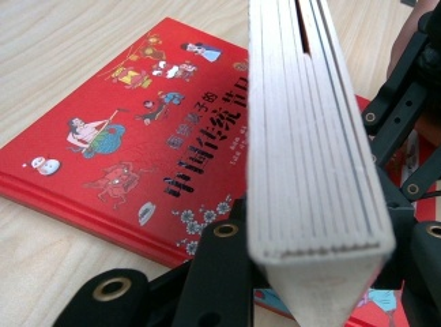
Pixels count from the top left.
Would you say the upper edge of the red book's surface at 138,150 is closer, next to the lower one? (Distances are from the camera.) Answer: No.
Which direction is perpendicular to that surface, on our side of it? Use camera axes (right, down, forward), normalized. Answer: x=0.04, y=-0.55, z=-0.84
